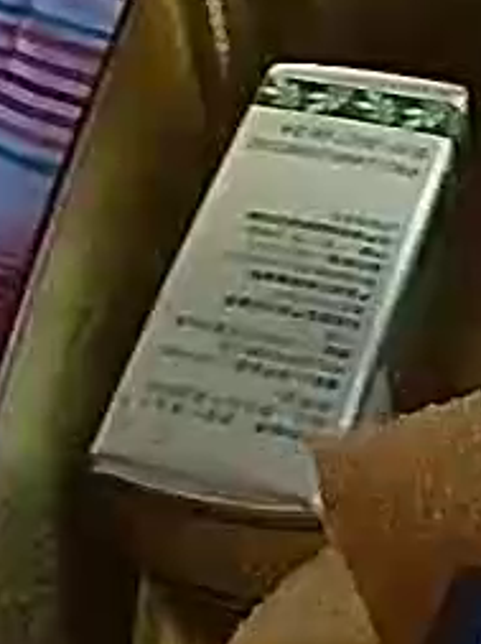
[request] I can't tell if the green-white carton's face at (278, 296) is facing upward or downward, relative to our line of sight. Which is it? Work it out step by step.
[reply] Normal (right, down, forward): x=-0.16, y=-0.60, z=-0.78
Result: upward
